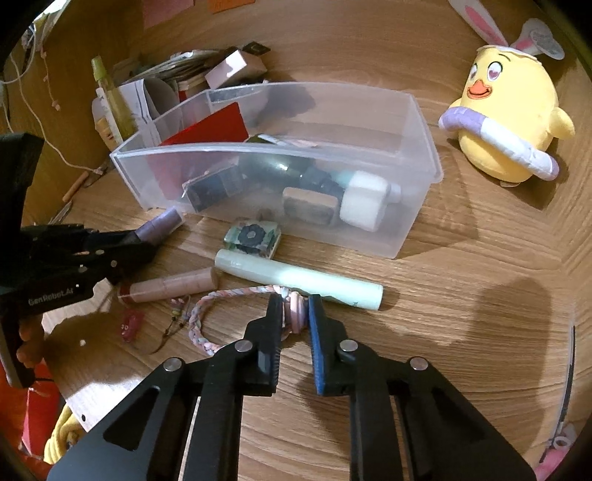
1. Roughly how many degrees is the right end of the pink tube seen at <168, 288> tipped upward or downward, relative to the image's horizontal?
12 degrees up.
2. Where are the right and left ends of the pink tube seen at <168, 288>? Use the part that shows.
<218, 277> and <118, 298>
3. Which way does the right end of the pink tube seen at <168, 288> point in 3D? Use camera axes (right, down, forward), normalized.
[0.97, -0.22, 0.09]
